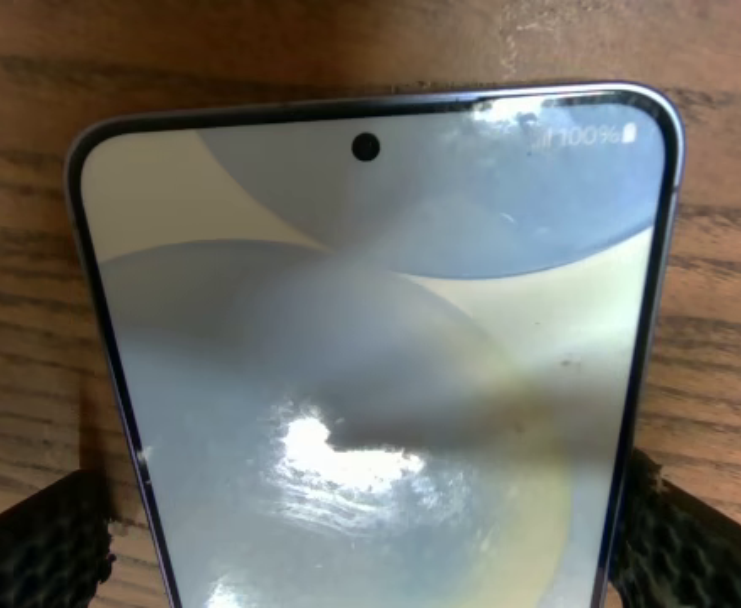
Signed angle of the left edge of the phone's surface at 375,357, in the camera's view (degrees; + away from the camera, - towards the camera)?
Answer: -3
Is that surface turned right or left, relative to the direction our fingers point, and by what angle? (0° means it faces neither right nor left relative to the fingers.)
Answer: left by 1 degree
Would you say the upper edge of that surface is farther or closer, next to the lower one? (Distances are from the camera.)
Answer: closer
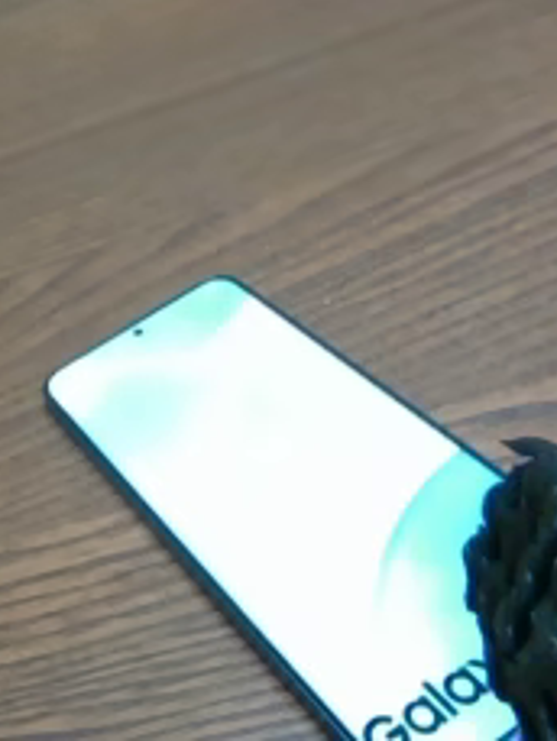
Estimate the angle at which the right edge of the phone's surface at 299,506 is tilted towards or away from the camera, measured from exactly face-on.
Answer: towards by 8 degrees
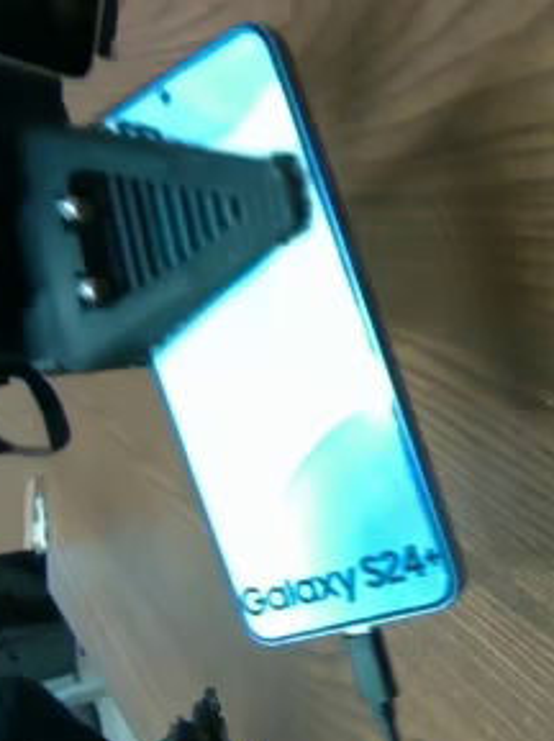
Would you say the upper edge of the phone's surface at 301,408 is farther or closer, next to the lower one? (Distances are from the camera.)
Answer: closer
